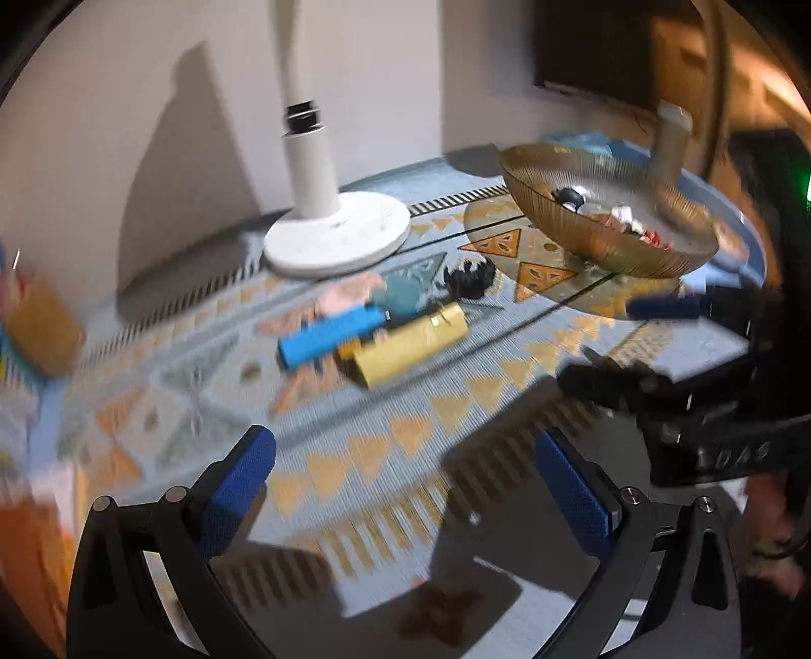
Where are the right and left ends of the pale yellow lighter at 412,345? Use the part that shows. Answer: 464,314 and 360,375
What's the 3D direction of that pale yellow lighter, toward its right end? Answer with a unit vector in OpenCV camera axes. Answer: (0.83, -0.47, 0.30)
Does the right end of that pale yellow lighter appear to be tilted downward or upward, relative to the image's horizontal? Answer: up
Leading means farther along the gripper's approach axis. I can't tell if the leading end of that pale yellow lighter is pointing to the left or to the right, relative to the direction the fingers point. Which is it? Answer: right
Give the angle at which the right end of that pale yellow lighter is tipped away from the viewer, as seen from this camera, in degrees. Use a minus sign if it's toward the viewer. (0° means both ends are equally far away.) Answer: 18
